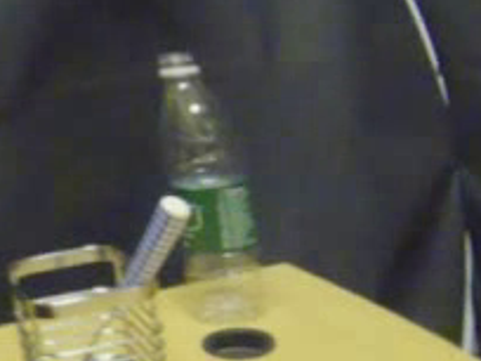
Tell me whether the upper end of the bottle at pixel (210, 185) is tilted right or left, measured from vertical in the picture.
Left

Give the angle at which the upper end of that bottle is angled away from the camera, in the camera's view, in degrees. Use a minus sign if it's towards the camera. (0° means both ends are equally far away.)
-1

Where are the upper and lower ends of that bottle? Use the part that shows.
(172, 52) and (233, 321)

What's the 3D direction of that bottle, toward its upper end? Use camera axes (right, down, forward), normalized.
(-0.14, -0.99, -0.01)

